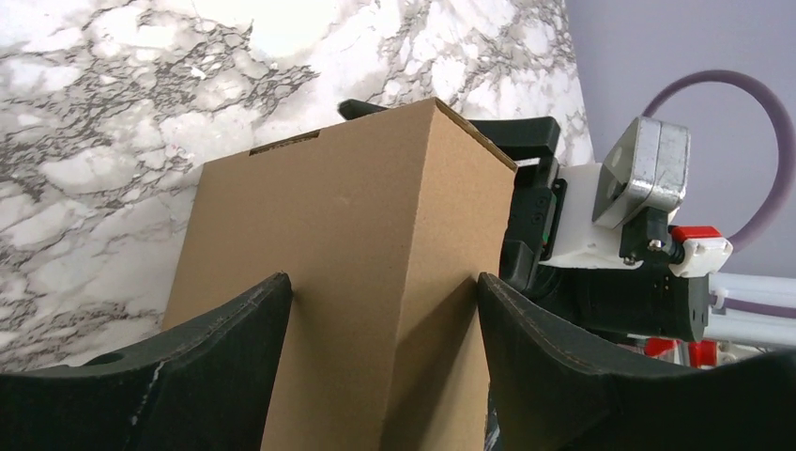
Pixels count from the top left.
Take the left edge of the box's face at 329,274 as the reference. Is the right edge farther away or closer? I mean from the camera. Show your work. Normal (right, down, forward): (-0.66, -0.24, -0.71)
Result: Closer
